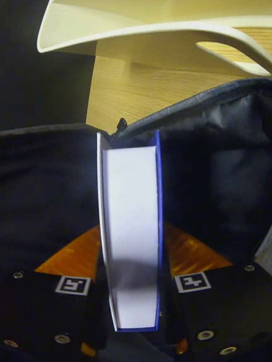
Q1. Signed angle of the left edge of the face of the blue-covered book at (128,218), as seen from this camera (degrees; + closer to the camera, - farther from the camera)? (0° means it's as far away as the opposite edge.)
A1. -3

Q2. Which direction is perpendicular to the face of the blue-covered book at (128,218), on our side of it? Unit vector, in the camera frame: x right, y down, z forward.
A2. x=-0.02, y=0.07, z=-1.00

